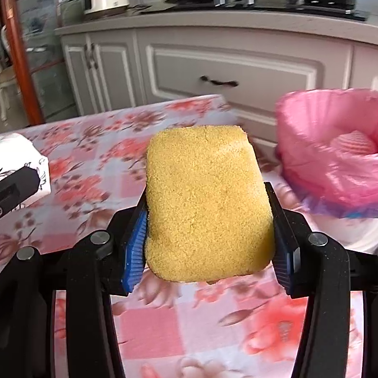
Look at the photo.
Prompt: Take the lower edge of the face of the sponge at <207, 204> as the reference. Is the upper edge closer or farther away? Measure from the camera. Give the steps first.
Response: Normal (right, down, forward): x=-0.07, y=-0.40, z=-0.91
Result: farther away

